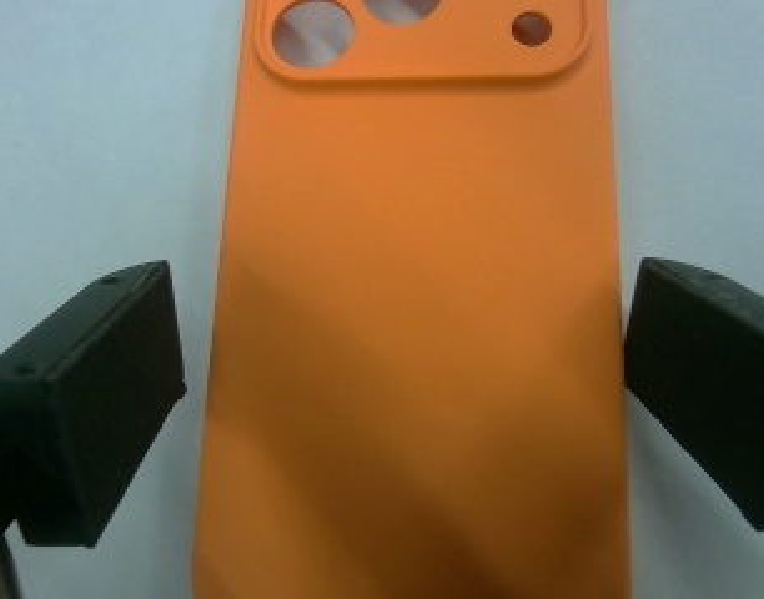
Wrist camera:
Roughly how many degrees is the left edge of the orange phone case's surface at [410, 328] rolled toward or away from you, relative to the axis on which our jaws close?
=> Away by 5°.
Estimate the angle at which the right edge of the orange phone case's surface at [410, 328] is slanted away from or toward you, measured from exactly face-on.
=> 0°.
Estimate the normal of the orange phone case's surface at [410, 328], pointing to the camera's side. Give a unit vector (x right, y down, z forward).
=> x=-0.05, y=-0.16, z=-0.99
